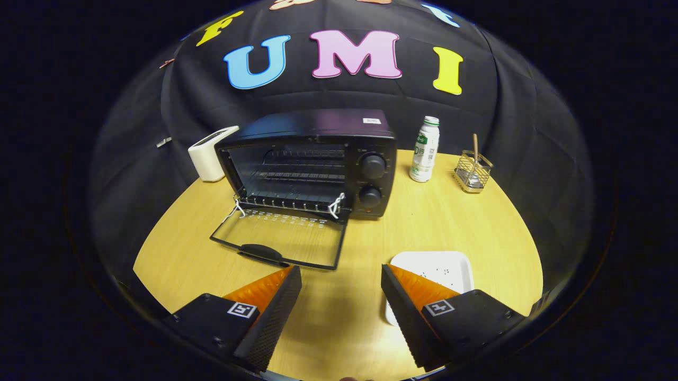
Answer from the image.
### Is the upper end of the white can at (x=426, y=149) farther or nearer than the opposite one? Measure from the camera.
Nearer.

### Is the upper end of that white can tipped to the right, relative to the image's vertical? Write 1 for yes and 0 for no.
1

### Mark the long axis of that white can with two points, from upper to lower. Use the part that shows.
(x=431, y=116) and (x=418, y=181)

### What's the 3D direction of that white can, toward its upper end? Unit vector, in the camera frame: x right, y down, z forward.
(-0.03, -0.82, -0.57)

